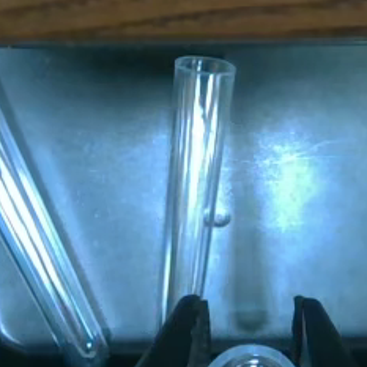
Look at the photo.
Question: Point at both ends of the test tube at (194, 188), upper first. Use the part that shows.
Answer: (208, 57) and (179, 321)

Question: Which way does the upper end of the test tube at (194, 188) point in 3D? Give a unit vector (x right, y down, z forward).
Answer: x=0.09, y=-0.90, z=-0.44

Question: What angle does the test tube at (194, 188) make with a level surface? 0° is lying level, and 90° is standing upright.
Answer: 1°

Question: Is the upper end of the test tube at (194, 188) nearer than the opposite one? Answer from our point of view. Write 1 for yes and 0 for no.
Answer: 1

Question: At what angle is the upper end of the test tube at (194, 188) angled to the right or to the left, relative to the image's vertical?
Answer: Right by 6°

